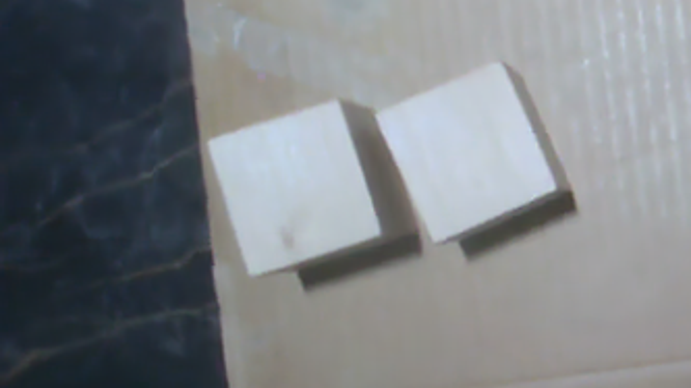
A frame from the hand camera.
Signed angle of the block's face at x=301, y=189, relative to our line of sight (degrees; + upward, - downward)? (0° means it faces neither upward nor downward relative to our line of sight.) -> 3
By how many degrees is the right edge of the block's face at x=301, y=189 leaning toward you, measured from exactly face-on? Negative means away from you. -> 22
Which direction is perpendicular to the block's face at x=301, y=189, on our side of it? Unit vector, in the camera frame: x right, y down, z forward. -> (-0.34, -0.04, -0.94)
